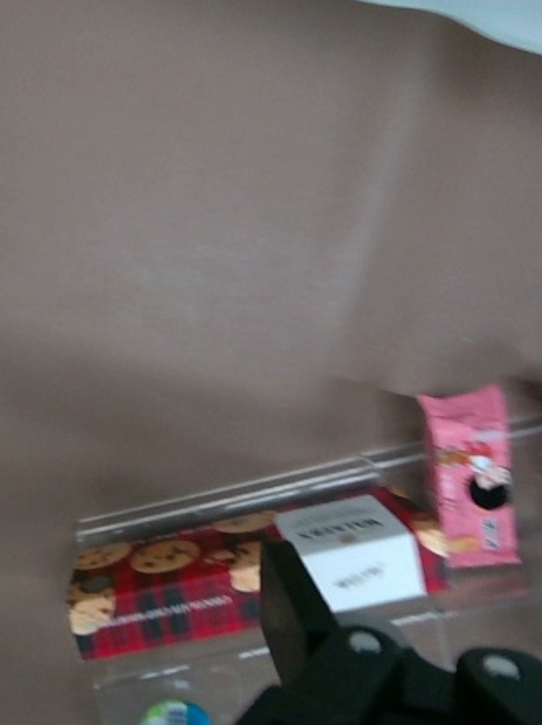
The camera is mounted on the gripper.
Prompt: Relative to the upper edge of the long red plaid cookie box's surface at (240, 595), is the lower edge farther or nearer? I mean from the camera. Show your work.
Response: Normal (right, down, forward): [0.18, 0.11, -0.98]
Result: farther

